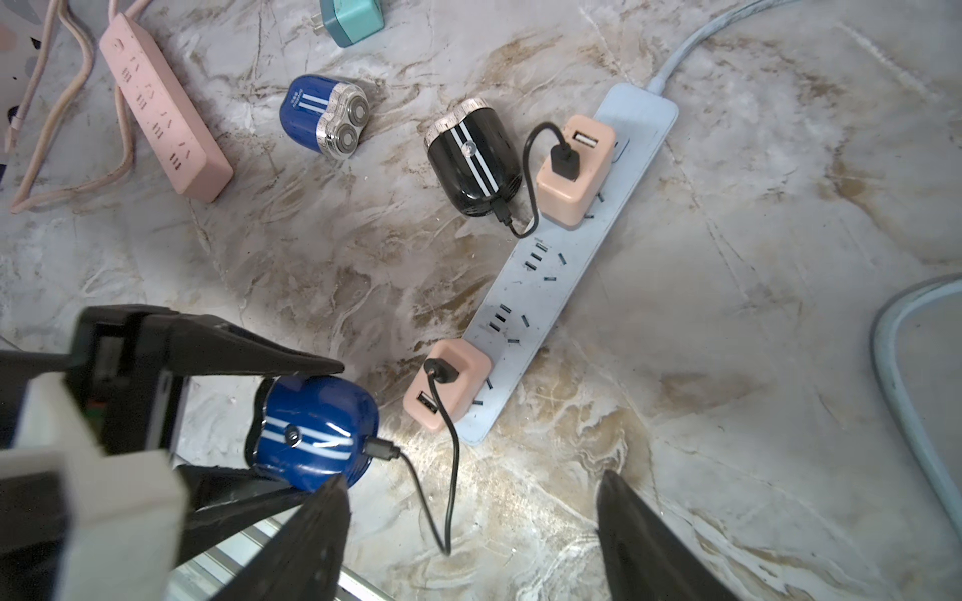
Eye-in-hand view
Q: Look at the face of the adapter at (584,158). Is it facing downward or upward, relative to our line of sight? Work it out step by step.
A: Normal (right, down, forward): (-0.21, -0.14, -0.97)
Result: Upward
